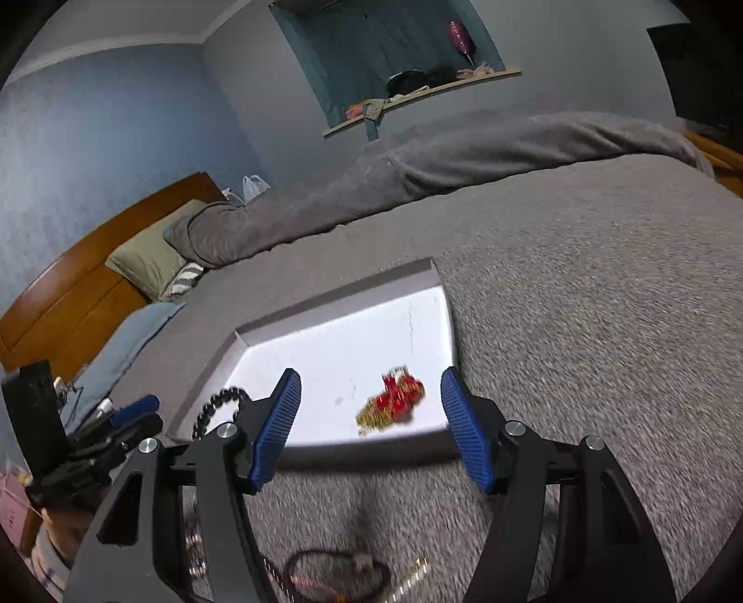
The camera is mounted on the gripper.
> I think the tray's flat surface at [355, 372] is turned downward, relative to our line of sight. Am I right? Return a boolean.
False
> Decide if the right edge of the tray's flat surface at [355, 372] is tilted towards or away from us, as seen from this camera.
Towards.
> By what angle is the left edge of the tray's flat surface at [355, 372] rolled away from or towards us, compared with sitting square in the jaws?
26 degrees away.
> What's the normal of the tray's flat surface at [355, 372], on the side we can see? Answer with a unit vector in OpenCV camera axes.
x=-0.43, y=-0.77, z=-0.48
